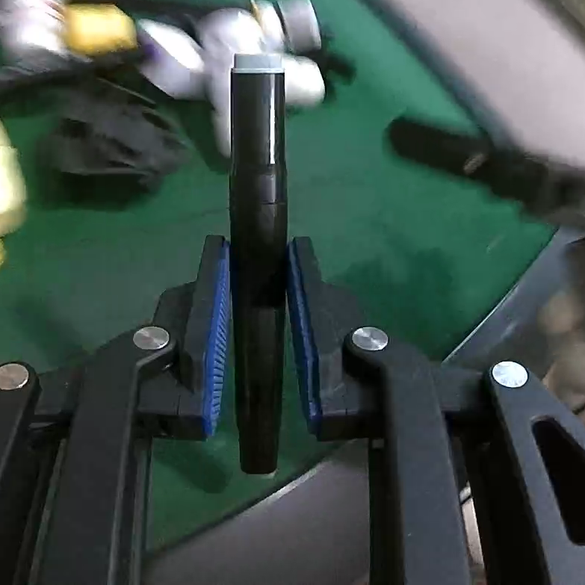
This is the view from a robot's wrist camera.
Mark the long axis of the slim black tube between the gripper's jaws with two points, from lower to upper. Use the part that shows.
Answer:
(260,473) and (259,54)
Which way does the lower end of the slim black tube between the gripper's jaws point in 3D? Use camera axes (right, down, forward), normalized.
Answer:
(-0.01, 0.95, 0.30)
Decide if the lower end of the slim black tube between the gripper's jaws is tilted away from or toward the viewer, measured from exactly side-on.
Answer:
Away from the viewer
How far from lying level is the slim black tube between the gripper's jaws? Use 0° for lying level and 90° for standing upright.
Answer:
38 degrees
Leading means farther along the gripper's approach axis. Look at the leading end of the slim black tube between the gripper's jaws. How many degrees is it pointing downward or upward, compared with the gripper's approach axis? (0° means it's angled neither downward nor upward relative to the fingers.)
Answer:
Upward by 72 degrees
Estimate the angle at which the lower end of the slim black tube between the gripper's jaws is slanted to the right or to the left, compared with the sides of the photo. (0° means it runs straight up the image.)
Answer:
0 degrees
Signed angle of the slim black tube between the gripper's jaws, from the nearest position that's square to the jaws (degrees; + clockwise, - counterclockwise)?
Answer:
-1
